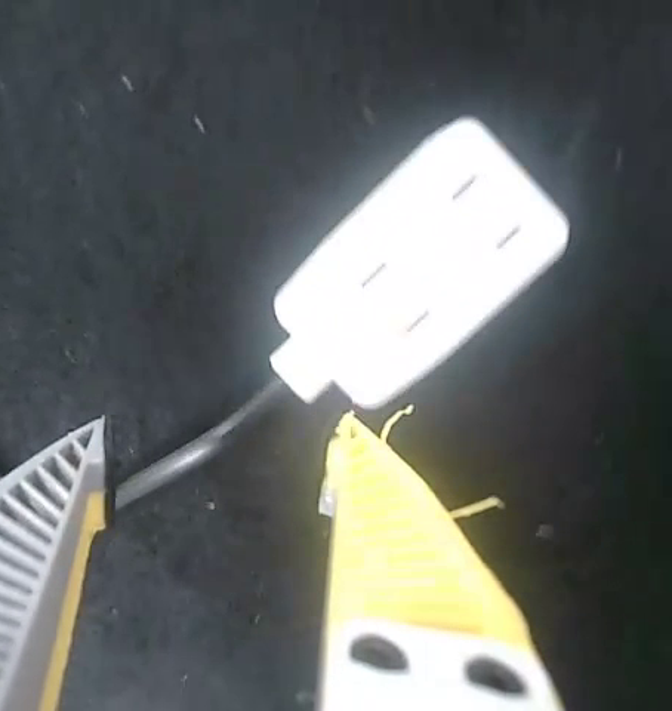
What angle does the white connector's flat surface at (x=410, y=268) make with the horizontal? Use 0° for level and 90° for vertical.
4°

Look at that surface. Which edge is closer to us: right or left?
left

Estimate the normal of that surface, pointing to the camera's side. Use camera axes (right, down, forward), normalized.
(0.09, 0.12, -0.99)

